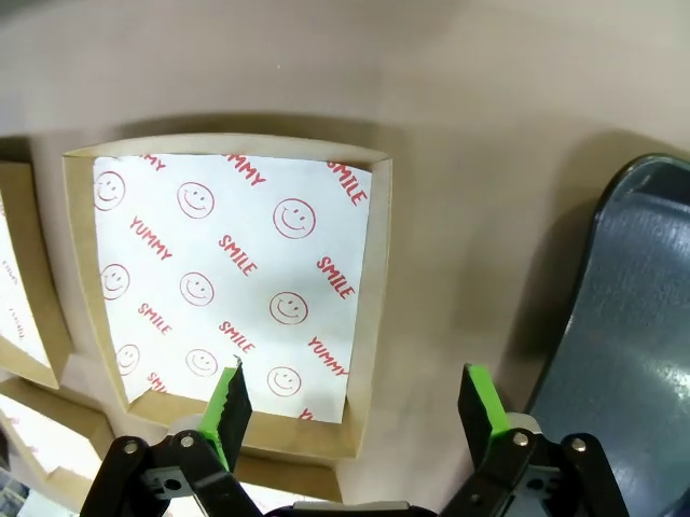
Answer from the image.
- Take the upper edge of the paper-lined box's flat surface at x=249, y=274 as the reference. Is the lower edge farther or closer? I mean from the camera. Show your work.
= Normal (right, down, forward): [-0.09, 0.41, -0.91]
Result: farther
